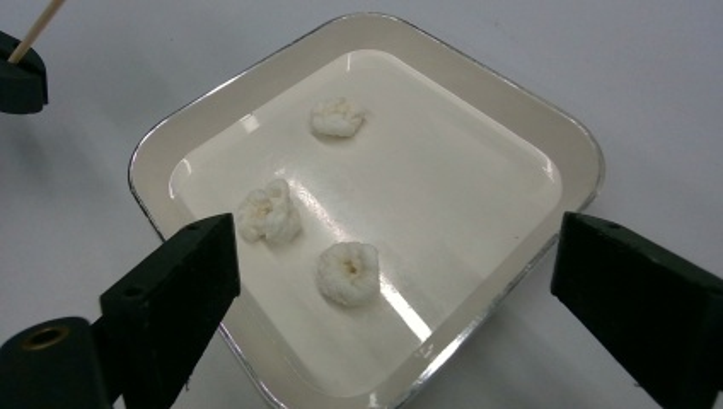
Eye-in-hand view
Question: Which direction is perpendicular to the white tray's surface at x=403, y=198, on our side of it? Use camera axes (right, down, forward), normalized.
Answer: [-0.08, -0.51, -0.85]

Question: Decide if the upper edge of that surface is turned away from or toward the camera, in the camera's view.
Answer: Away from the camera.

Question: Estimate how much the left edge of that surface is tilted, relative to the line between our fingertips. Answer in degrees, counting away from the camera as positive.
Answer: 5

